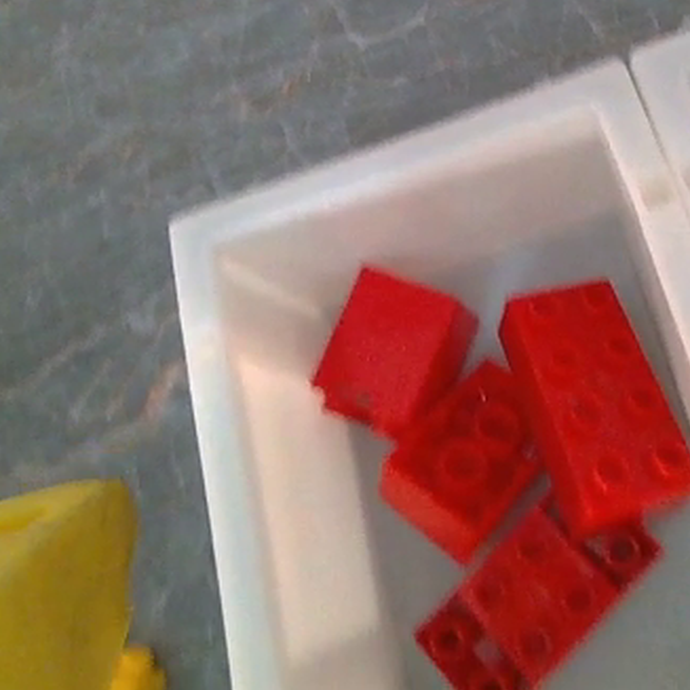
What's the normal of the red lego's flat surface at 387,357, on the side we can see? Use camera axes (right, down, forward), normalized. (-0.37, -0.13, -0.92)
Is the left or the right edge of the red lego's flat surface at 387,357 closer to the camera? right
